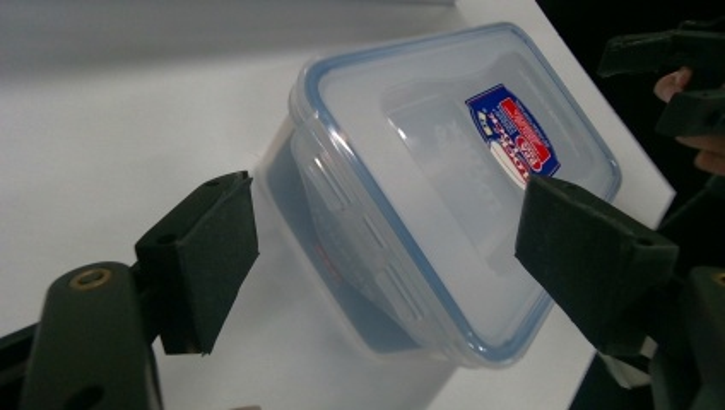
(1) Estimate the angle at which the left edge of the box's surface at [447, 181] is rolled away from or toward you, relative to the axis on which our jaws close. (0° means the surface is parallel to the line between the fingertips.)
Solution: Toward me by 31°.
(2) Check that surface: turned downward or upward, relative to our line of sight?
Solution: Upward.
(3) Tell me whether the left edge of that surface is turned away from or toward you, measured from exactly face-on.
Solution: Toward me.
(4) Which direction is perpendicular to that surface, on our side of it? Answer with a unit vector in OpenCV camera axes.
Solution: [0.51, -0.35, -0.79]
